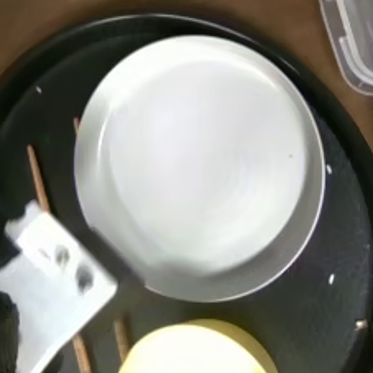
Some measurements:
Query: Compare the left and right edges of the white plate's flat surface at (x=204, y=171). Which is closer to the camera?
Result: The right edge.
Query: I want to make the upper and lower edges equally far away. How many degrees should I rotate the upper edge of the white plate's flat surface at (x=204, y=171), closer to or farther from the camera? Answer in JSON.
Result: {"turn": "farther", "degrees": 8}
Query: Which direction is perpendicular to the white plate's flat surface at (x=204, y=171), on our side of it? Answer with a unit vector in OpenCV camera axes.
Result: x=-0.36, y=0.15, z=-0.92
